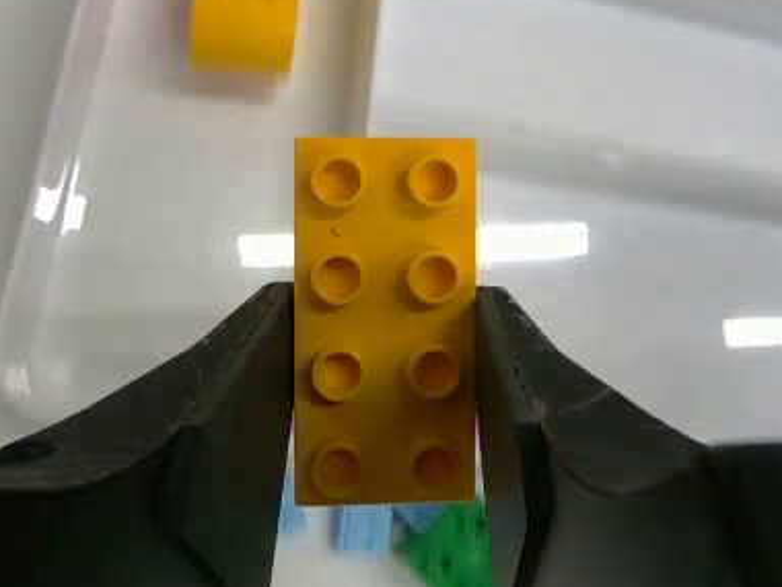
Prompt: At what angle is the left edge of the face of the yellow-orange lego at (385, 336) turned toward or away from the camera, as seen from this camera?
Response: Toward by 2°.

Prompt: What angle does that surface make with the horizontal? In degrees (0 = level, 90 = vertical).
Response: 13°.

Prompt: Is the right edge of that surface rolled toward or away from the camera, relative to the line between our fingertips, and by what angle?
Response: Away by 6°.

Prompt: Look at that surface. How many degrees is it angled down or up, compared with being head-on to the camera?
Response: Down by 3°.

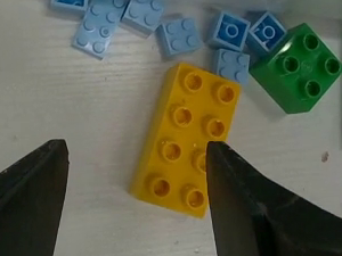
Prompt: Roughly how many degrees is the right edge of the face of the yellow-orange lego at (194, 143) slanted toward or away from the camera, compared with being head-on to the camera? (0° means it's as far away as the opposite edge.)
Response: Away by 19°.

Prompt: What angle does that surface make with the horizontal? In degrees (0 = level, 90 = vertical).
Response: 1°.

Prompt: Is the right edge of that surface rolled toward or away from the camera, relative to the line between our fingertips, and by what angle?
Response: Away by 15°.

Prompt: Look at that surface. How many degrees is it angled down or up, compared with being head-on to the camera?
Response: Up by 1°.

